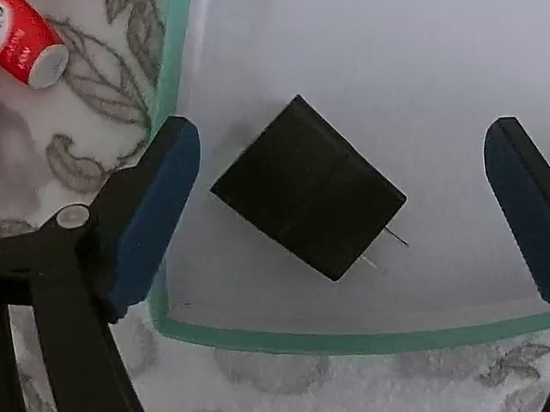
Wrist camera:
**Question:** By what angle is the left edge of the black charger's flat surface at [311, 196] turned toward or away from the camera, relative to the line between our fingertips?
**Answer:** toward by 10 deg

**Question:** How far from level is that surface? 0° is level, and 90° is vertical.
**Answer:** 3 deg

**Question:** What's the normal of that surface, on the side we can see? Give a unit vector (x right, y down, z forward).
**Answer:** x=0.06, y=0.13, z=-0.99

